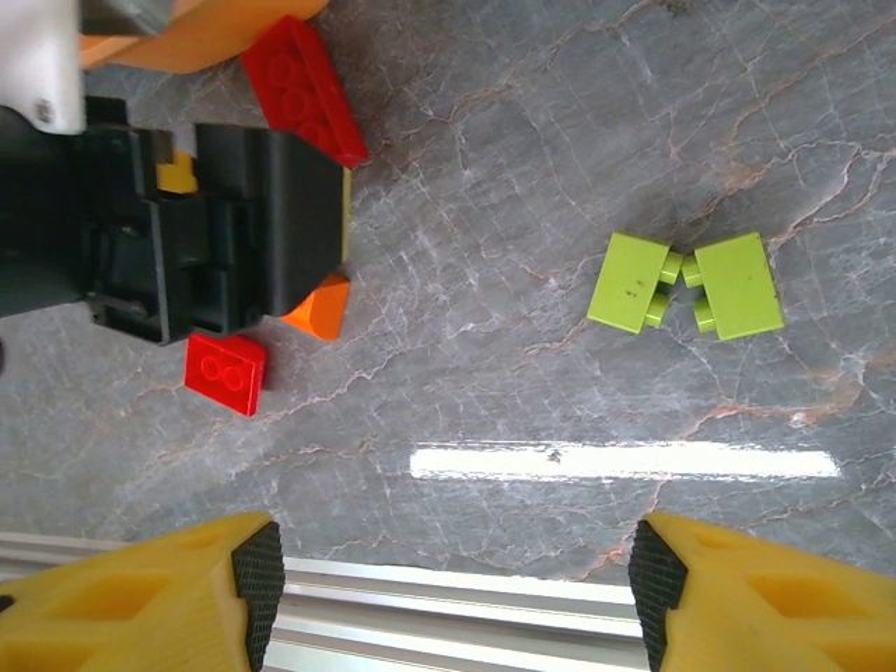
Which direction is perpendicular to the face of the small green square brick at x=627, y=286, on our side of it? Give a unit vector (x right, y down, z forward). x=-0.43, y=0.18, z=-0.88
